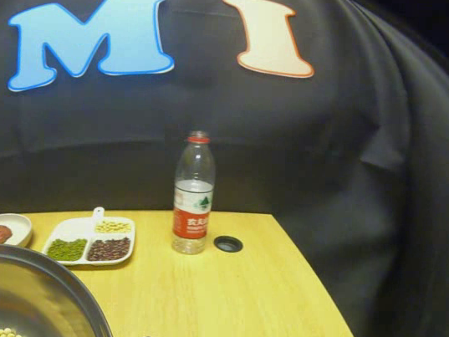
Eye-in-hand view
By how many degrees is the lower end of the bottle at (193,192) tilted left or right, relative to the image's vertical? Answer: left by 6°
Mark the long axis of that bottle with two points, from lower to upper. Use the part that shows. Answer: (185,253) and (199,131)
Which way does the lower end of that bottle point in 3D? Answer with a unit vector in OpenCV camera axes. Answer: (-0.13, 0.99, 0.05)
